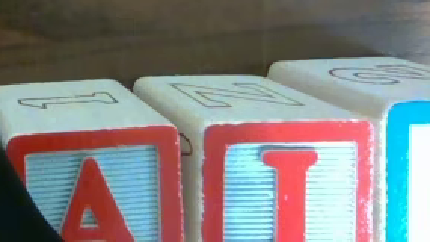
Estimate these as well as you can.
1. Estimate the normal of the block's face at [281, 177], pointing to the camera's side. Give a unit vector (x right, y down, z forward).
[0.47, 0.30, -0.83]
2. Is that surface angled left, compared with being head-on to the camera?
nope
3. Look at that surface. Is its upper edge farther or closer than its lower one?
closer
